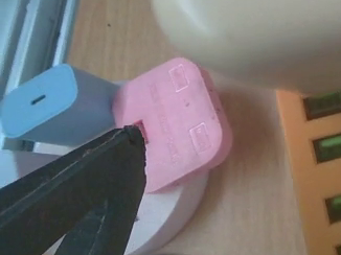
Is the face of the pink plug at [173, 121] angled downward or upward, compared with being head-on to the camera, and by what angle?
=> 11 degrees up
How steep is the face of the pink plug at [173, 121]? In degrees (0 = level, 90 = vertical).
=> 1 degree
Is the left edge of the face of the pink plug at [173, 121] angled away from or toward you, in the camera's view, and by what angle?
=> 28 degrees away
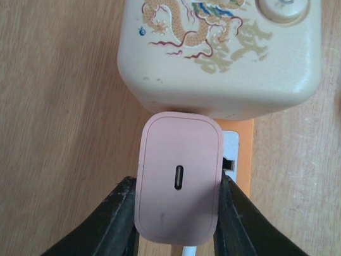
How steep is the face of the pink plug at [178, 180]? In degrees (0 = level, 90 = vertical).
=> 3 degrees
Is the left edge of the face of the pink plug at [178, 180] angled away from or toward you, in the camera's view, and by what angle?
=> 2 degrees toward
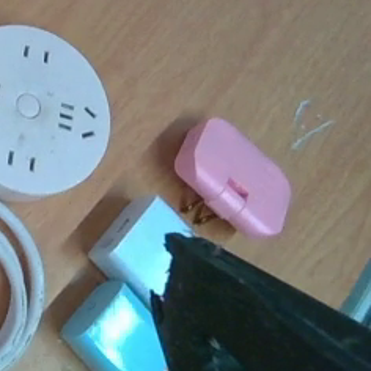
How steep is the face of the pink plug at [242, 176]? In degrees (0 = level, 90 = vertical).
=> 13 degrees
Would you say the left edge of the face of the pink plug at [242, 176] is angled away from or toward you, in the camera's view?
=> Toward
